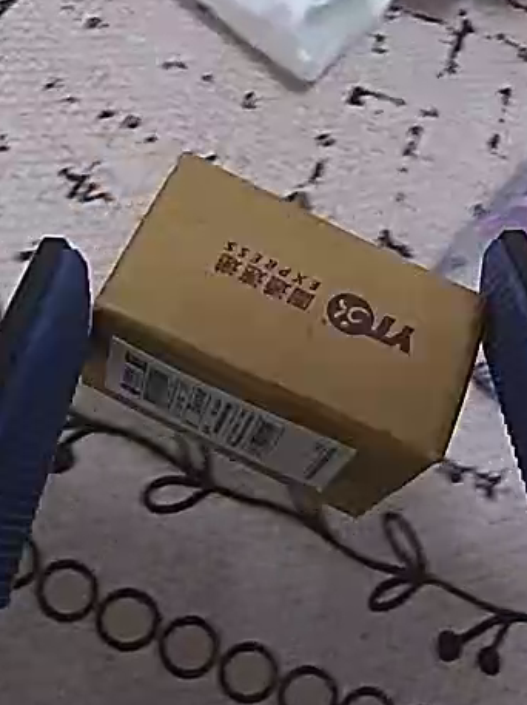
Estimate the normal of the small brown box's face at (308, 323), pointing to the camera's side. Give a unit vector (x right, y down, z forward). (0.20, -0.32, -0.93)
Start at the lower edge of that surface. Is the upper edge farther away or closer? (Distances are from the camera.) Farther away
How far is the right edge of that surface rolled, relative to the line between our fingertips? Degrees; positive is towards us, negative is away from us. -12
